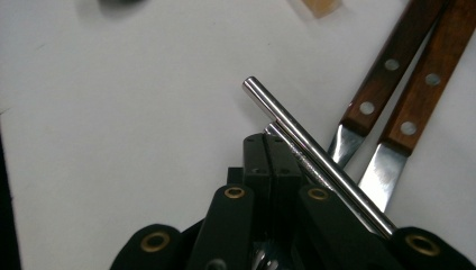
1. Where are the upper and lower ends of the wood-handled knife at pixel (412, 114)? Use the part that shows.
(472, 0) and (367, 203)
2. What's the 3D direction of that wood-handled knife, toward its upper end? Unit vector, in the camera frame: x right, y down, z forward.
[0.54, -0.83, 0.17]
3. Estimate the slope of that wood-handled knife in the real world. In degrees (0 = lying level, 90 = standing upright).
4°
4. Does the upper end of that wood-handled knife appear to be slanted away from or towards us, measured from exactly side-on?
away
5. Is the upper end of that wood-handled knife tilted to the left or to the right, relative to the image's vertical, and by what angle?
27° right
